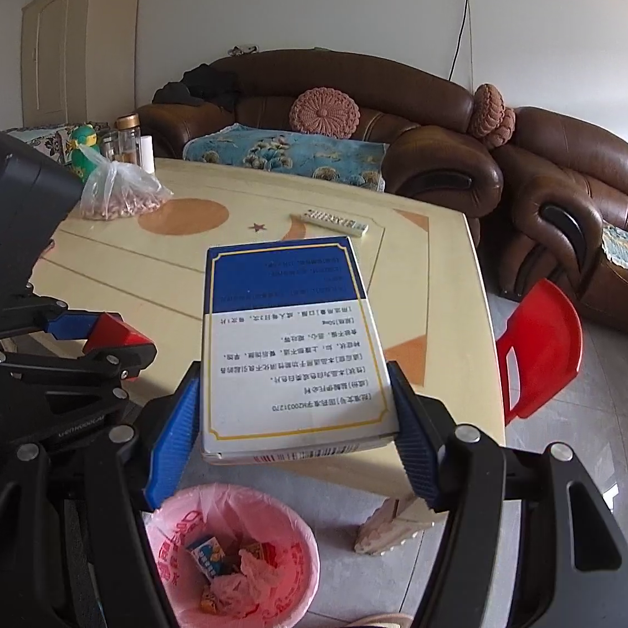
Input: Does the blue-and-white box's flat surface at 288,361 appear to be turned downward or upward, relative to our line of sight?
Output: Up.
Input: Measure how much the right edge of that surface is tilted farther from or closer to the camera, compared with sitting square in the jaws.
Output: Closer by 1 deg.
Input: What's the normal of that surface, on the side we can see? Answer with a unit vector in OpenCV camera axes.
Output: [0.03, -0.52, -0.85]
